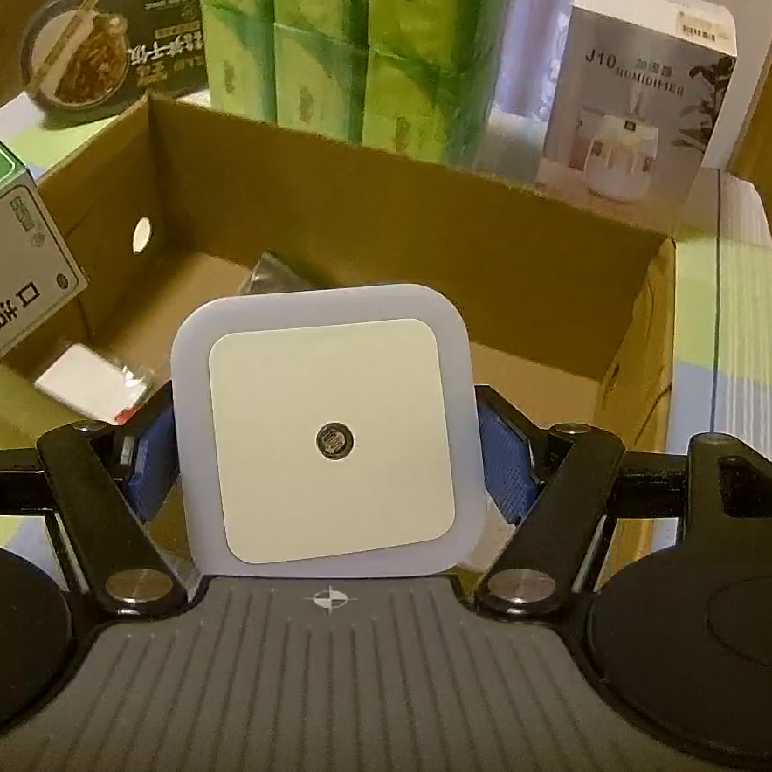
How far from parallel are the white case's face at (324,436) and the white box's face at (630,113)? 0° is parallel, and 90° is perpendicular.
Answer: 65°
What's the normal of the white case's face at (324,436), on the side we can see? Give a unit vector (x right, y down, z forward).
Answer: (0.21, -0.07, -0.97)
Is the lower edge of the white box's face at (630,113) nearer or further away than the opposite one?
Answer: further away
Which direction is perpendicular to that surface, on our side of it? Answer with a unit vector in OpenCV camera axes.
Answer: (-0.42, 0.70, -0.58)
